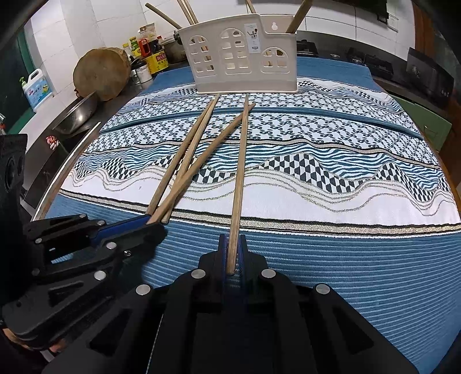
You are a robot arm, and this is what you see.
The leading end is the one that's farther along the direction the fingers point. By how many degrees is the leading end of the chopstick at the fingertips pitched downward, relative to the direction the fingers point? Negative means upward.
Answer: -42
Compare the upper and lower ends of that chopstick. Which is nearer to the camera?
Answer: the lower end
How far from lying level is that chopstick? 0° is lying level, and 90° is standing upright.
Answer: 1°
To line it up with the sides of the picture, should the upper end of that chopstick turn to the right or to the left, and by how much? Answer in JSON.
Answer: {"turn": "left", "degrees": 6}
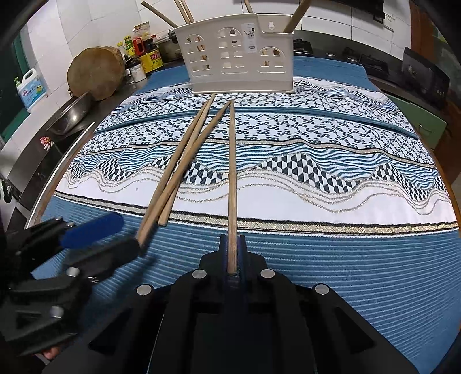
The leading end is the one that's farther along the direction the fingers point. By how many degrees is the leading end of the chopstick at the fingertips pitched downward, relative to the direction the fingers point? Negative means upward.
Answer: -40
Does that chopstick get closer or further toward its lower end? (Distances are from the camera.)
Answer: closer
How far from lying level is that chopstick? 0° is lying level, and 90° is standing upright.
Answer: 2°
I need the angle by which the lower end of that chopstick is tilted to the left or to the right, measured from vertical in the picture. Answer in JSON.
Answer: {"direction": "none", "degrees": 0}
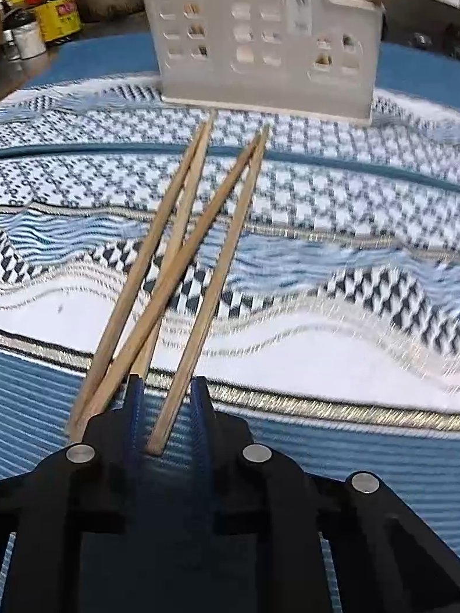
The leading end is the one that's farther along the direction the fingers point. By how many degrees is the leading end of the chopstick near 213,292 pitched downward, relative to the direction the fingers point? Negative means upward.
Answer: -44
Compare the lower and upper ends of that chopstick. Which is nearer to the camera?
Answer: the lower end
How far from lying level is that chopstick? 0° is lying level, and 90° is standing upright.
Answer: 1°
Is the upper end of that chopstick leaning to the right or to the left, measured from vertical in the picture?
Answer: right
